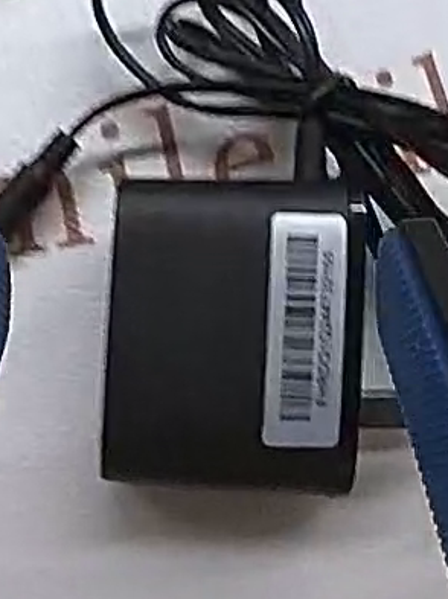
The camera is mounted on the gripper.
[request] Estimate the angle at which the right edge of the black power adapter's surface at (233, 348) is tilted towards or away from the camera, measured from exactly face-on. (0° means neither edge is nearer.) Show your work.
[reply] Normal (right, down, forward): [-0.08, 0.05, -1.00]
Result: 4 degrees towards the camera
